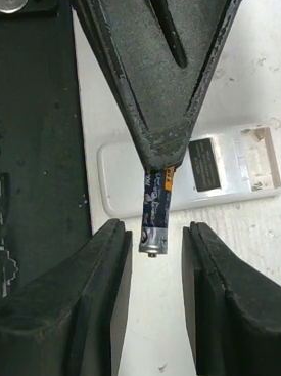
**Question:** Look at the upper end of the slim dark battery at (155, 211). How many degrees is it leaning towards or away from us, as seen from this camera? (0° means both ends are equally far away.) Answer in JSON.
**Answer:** {"direction": "away", "degrees": 4}

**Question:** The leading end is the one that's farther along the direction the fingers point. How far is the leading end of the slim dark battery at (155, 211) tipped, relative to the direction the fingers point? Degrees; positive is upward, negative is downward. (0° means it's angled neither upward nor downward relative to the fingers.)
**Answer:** 31

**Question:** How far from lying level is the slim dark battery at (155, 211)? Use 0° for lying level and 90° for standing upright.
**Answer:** 3°

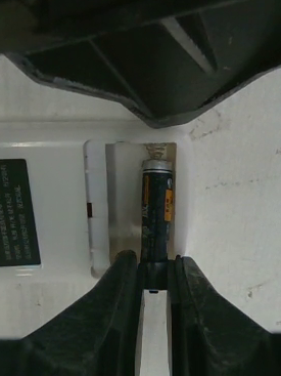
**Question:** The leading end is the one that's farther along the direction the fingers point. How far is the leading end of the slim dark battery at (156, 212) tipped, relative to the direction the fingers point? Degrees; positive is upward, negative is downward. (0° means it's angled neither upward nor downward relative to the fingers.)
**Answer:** 41

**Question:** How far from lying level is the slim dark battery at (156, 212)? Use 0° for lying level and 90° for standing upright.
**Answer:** 22°

